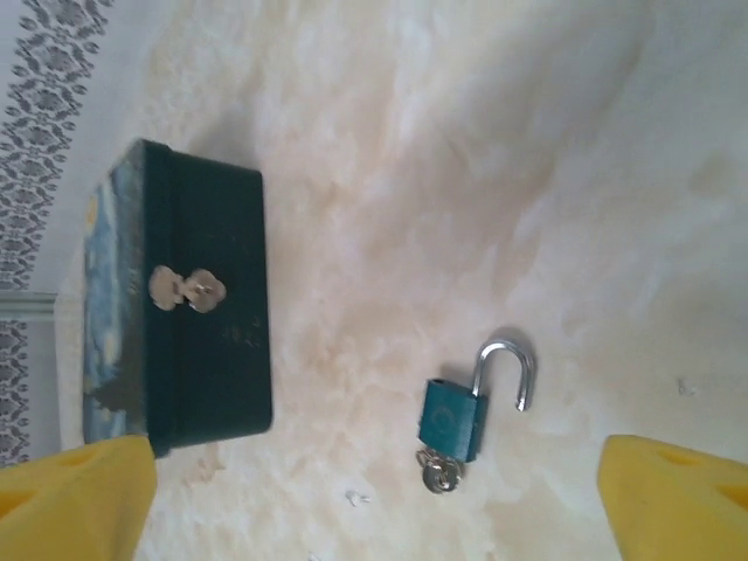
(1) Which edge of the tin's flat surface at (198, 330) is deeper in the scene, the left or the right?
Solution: Right.
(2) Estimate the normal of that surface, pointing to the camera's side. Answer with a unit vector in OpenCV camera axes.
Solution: [0.71, -0.18, -0.68]
